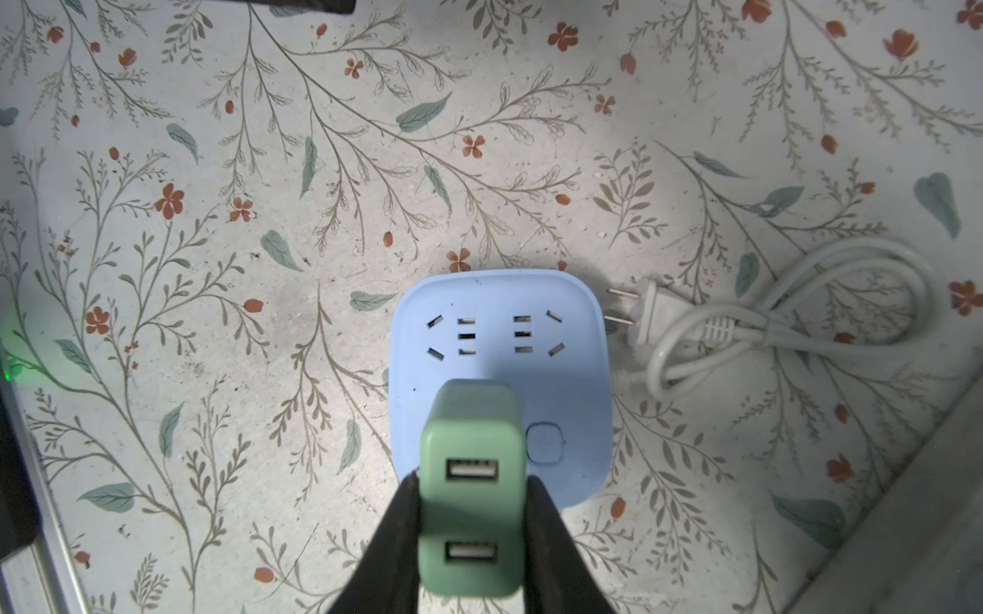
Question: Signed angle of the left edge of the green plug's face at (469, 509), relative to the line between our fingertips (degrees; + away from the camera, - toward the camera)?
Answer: 1

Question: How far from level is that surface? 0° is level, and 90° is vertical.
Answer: 8 degrees

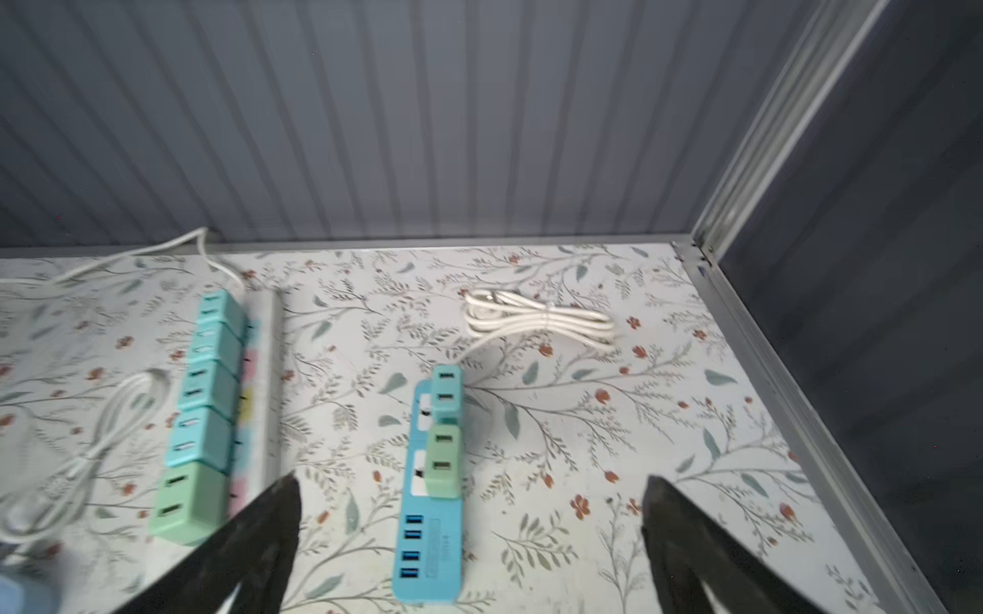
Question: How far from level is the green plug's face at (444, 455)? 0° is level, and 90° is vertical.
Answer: 0 degrees

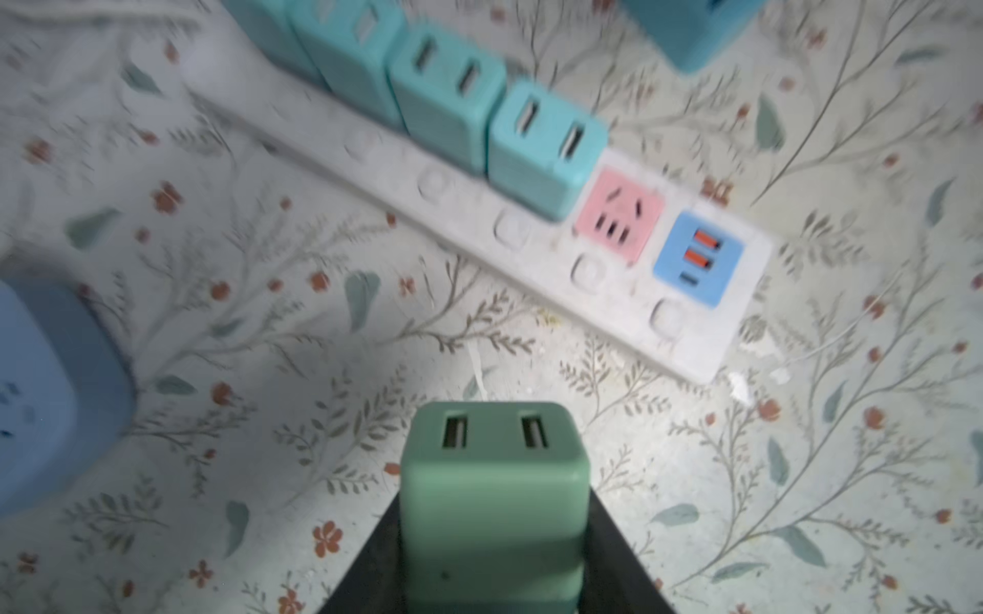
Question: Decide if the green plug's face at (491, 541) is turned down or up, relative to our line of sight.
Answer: down

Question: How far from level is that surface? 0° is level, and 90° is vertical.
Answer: 18 degrees

